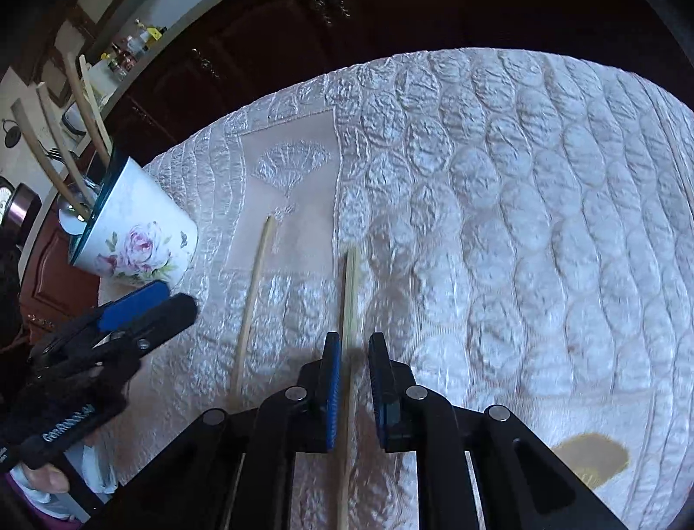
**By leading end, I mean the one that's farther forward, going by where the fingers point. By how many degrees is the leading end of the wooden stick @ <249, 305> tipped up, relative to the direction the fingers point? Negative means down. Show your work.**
Ends: upper <272, 215>; lower <234, 396>
Axis, lower to upper (right, down, forward): [0.11, -0.91, 0.40]
Fingers: [0.01, -0.22, 0.97]
Result: 53

